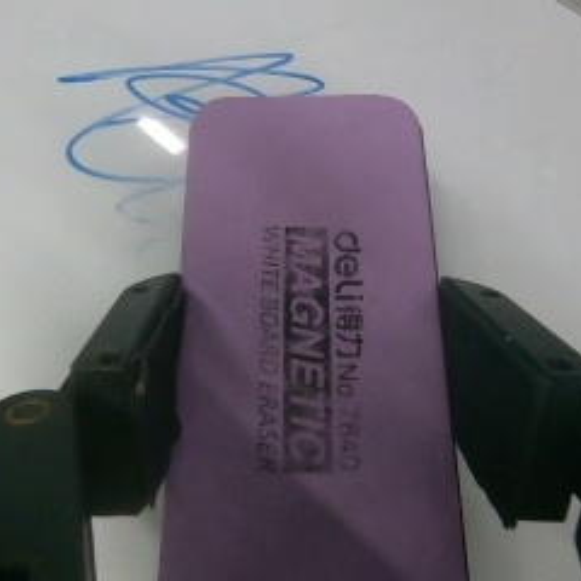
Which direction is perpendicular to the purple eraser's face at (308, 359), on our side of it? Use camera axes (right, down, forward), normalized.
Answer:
x=0.02, y=-0.29, z=-0.96
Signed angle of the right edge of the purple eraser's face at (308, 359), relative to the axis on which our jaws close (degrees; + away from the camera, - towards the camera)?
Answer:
-3
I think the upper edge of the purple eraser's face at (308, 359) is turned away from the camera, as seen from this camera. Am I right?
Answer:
Yes.
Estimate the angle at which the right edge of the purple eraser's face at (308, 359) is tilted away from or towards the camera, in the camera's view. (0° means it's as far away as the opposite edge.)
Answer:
Away from the camera by 3°.
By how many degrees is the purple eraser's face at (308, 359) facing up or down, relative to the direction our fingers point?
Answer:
Up by 35°.
